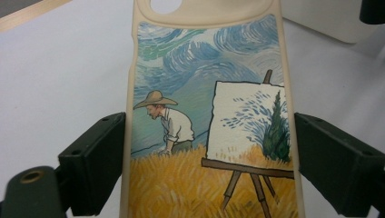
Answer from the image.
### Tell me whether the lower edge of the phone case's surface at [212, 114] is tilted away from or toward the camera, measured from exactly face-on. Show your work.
Normal (right, down, forward): (-0.02, -0.22, -0.97)
Result: toward the camera

